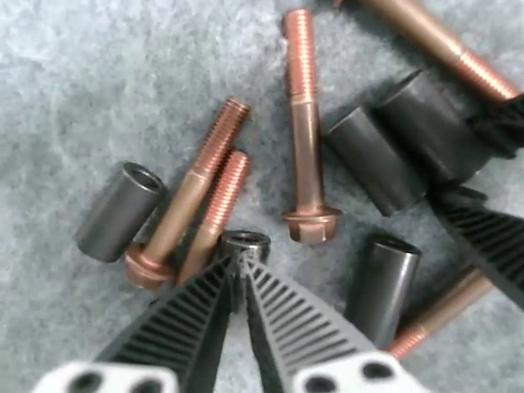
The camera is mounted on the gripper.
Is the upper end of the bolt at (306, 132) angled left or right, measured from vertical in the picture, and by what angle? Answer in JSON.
{"direction": "left", "degrees": 4}
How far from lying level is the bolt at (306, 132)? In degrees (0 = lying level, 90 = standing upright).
4°
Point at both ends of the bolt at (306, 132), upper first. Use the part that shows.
(297, 9) and (314, 243)
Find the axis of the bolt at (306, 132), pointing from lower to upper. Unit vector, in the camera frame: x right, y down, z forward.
x=-0.09, y=-0.98, z=-0.18
